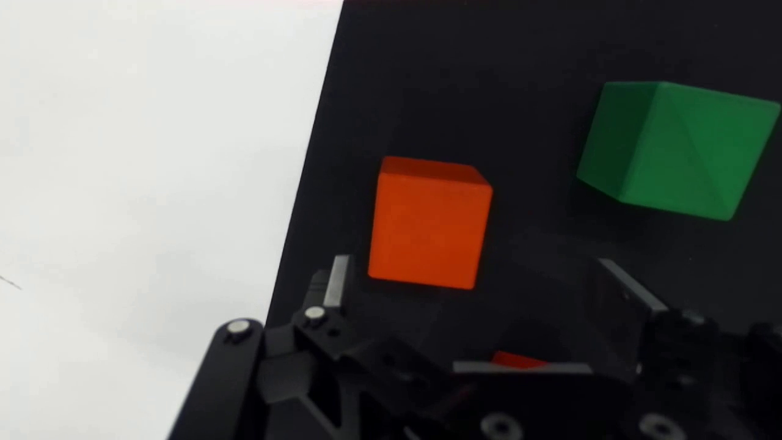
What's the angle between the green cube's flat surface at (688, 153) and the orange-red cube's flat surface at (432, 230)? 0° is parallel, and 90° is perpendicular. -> 1°.
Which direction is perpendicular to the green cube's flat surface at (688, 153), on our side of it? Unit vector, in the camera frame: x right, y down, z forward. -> (-0.08, 0.32, -0.94)
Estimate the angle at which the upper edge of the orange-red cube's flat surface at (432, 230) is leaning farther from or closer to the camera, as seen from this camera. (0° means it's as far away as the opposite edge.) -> Closer to the camera by 21°.
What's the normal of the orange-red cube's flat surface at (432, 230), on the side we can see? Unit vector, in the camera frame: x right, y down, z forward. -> (-0.07, 0.33, -0.94)
